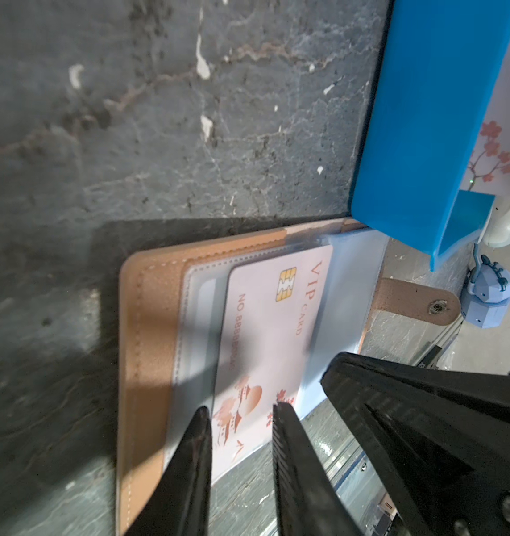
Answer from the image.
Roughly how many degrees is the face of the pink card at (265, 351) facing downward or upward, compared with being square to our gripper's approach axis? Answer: 0 deg
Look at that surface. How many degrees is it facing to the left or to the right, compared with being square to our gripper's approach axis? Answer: 40 deg right
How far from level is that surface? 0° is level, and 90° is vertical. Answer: 2 deg
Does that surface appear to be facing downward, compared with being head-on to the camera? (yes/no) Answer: yes
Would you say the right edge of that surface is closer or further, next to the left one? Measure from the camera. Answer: further
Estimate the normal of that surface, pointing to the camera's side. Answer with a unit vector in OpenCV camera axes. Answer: [0.67, 0.37, -0.64]
